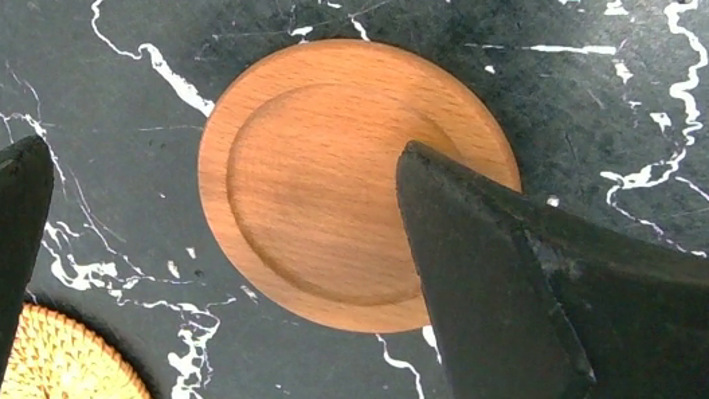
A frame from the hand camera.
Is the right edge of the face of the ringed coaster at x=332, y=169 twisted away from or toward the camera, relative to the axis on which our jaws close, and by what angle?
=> 21° toward
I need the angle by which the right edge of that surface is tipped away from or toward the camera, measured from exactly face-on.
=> 13° toward
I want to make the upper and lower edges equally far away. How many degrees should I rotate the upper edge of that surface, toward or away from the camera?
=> turn it 28° away from the camera
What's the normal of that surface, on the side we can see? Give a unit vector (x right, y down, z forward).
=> x=-0.17, y=0.50, z=-0.85
